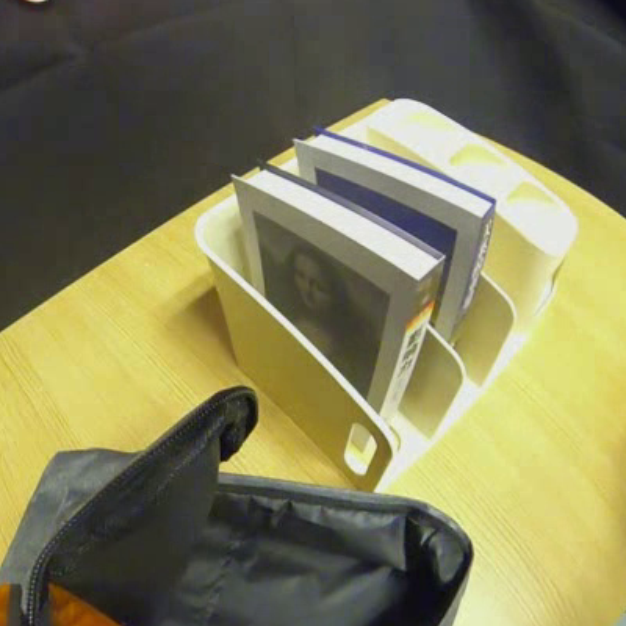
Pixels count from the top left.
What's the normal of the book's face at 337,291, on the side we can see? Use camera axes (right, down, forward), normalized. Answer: [-0.74, 0.48, -0.48]
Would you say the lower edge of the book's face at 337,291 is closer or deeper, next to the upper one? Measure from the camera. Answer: Deeper.
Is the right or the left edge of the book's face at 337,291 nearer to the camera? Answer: Right.
